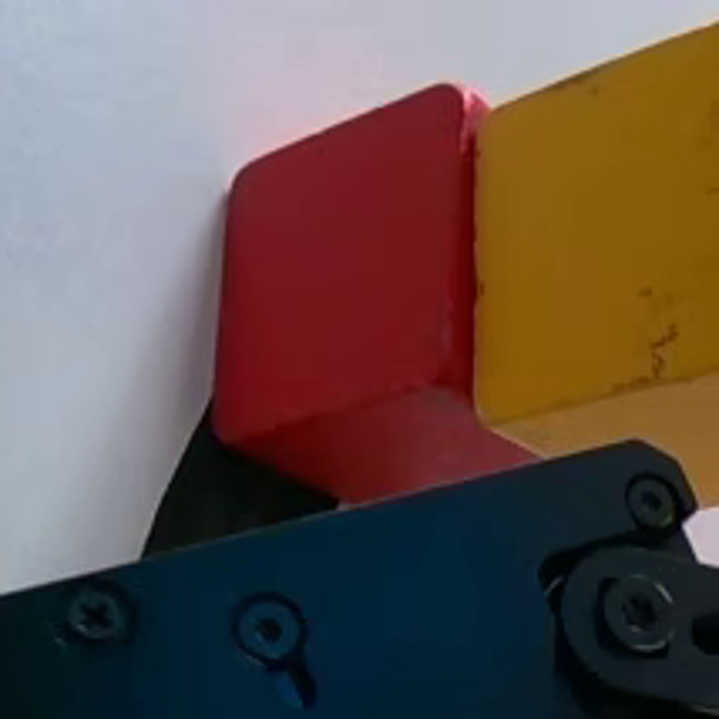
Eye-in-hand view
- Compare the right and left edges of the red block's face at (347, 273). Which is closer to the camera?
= right
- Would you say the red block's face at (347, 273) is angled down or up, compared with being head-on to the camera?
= up
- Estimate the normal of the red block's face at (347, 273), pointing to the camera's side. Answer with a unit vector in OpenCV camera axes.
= (-0.67, -0.35, -0.65)
